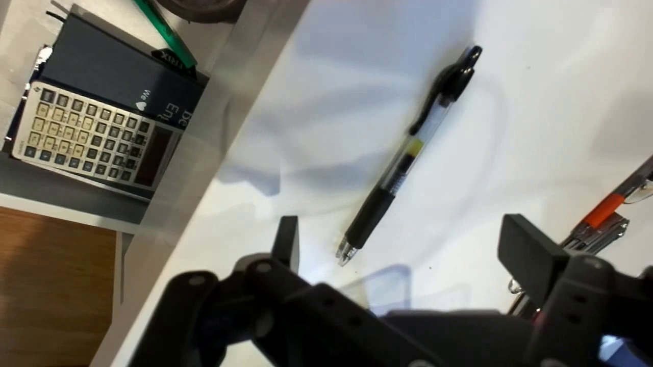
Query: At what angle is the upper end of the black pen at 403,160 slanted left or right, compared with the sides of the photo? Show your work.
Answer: Ends: upper 475,43; lower 339,264
Result: 32 deg right.
